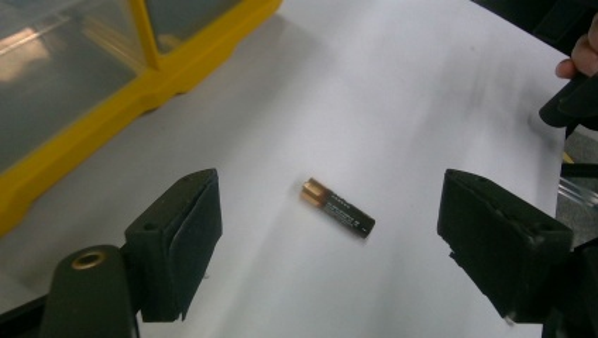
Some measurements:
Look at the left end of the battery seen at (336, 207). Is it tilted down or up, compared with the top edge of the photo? Up
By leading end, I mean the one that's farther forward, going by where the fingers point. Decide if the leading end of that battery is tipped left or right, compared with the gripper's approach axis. Left
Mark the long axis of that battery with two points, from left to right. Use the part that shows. (303, 185) and (371, 230)
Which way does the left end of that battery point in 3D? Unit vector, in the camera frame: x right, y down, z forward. (-0.83, -0.54, 0.13)
